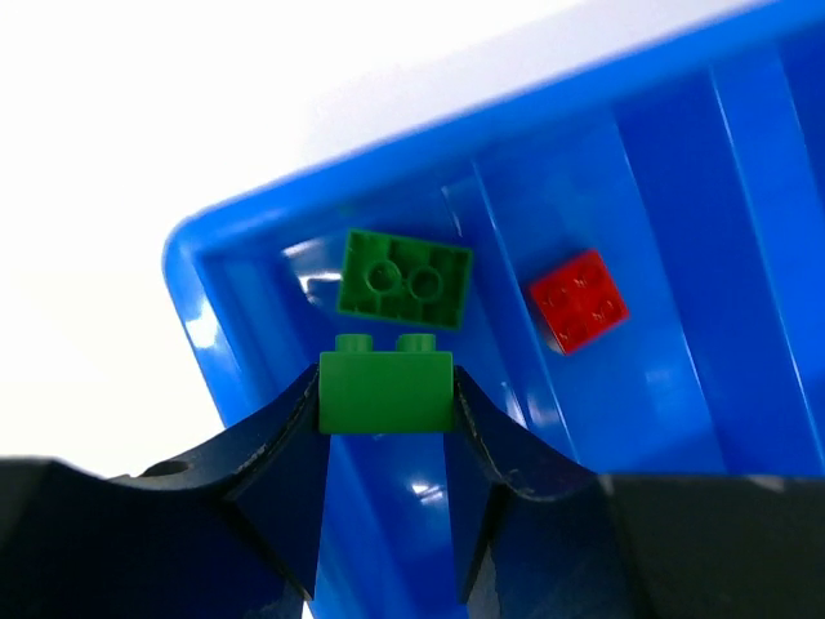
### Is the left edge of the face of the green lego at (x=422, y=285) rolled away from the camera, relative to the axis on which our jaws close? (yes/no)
no

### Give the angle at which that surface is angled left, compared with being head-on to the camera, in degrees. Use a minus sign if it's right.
-11

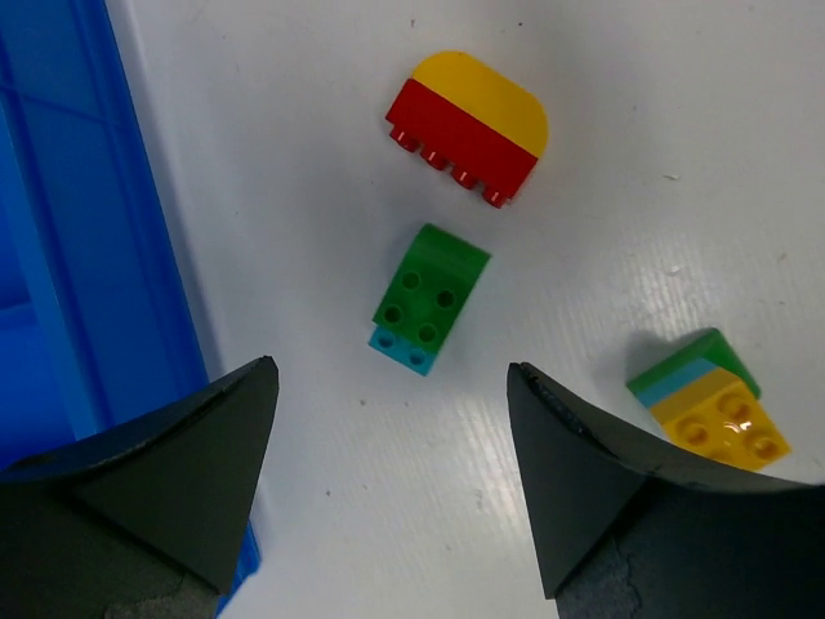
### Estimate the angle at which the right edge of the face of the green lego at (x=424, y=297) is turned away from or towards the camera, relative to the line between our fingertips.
towards by 9 degrees

